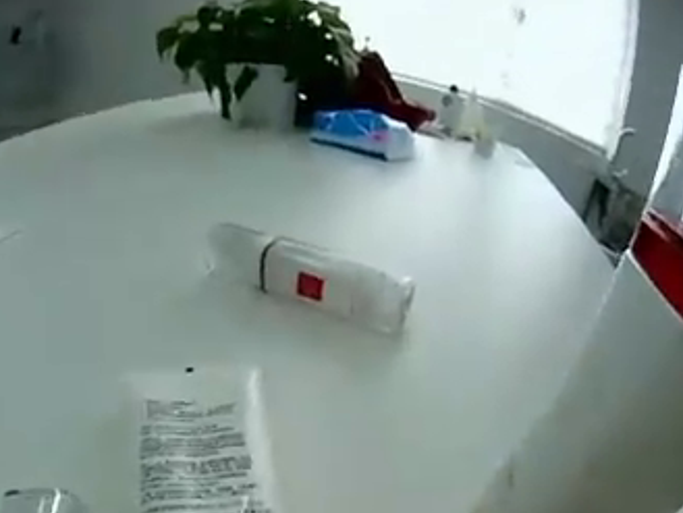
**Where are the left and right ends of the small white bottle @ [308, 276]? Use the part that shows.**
[206, 246] and [408, 312]

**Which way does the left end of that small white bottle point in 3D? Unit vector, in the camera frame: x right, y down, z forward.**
[-0.92, -0.29, 0.26]

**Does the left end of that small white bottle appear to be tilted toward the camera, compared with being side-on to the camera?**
no

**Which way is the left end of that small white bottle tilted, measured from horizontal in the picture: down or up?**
up

